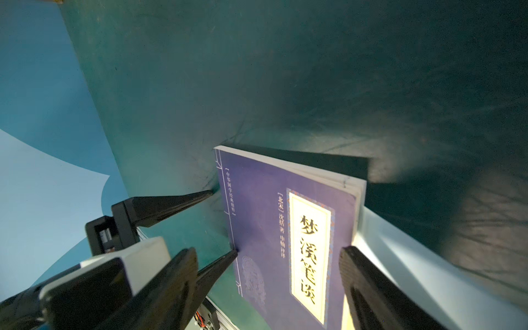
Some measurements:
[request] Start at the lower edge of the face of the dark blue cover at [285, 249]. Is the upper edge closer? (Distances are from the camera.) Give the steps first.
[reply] Normal (right, down, forward): [-0.66, 0.33, -0.68]
Result: Yes.
